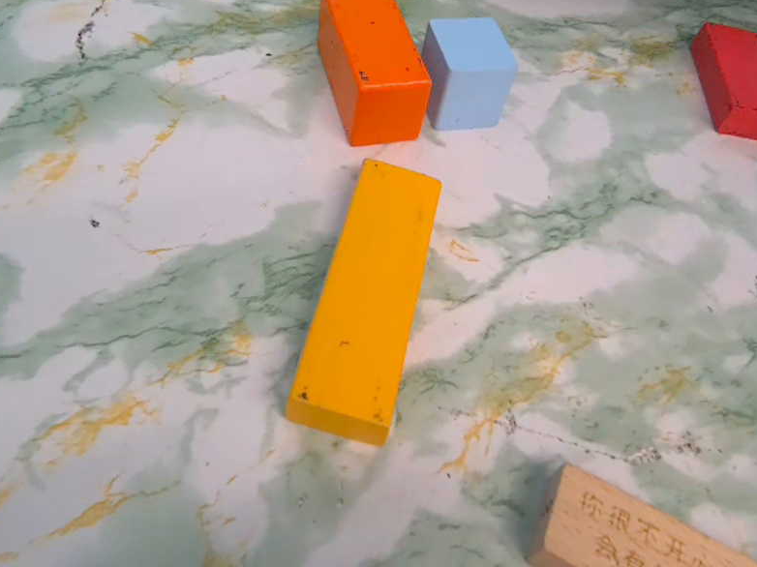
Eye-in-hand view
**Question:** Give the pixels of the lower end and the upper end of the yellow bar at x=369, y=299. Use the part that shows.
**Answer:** x=337, y=435 and x=401, y=167

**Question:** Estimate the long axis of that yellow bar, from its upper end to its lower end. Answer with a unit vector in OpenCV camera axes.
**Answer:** x=-0.20, y=0.80, z=-0.56

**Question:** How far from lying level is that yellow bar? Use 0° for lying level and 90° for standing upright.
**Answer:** 0°

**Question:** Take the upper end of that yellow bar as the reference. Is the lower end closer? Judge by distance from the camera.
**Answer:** yes

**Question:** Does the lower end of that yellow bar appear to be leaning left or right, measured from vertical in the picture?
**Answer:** left

